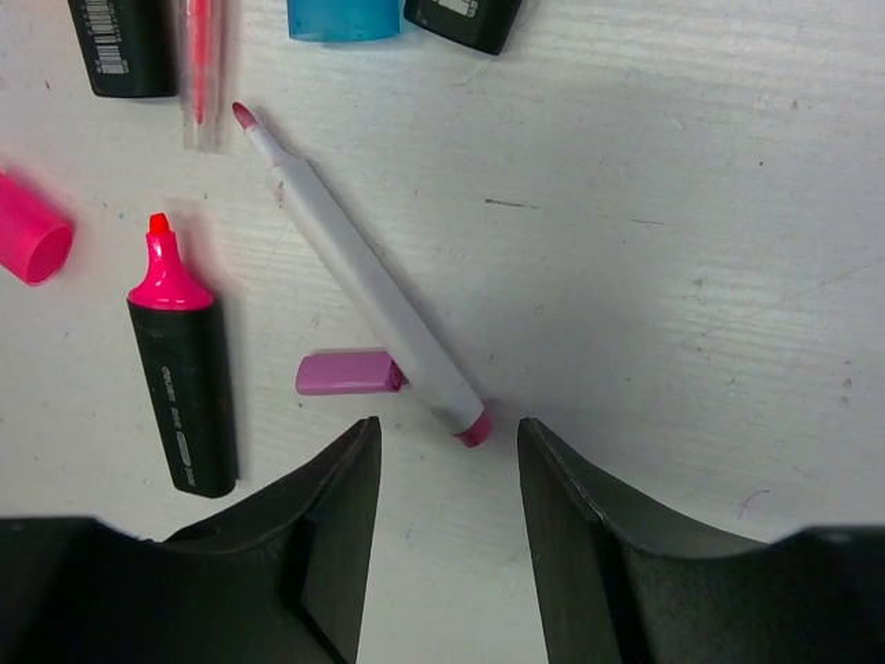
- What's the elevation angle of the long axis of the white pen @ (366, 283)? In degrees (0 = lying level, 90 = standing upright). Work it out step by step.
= Ends: upper (239, 101); lower (479, 444)
Axis, lower to upper (right, down, forward): (-0.57, -0.82, -0.07)
Up: (-0.27, 0.35, -0.90)
Result: 4°
